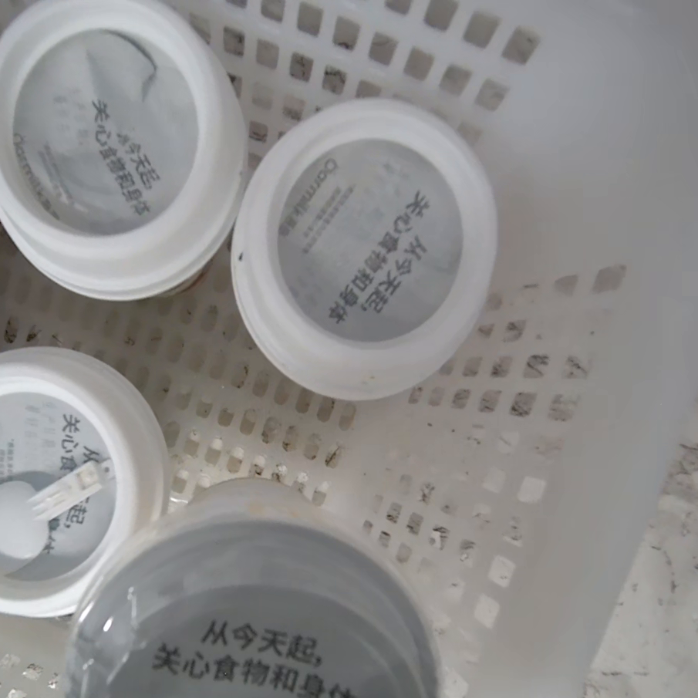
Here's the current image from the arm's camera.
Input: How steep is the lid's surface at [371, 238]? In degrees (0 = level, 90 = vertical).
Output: 2 degrees
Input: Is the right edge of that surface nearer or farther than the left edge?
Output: farther
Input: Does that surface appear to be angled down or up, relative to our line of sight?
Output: up
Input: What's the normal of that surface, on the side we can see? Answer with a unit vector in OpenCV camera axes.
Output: (0.20, -0.15, -0.97)
